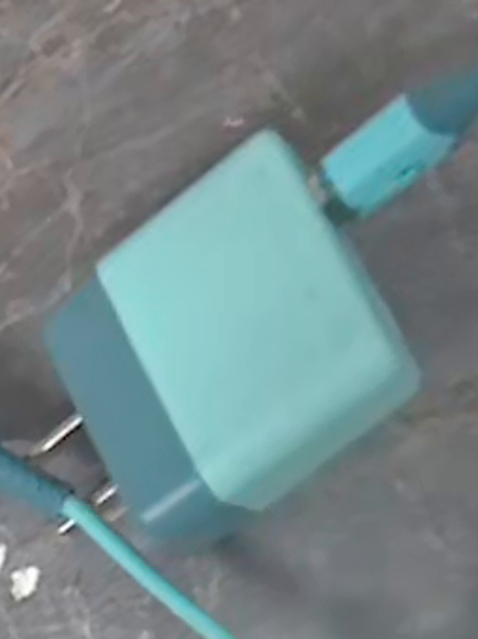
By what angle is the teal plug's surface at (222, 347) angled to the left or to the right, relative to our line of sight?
Left by 16 degrees

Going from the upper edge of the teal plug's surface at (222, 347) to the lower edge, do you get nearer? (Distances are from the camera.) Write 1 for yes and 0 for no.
1

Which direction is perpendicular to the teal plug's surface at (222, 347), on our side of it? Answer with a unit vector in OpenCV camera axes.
(-0.26, -0.16, -0.95)

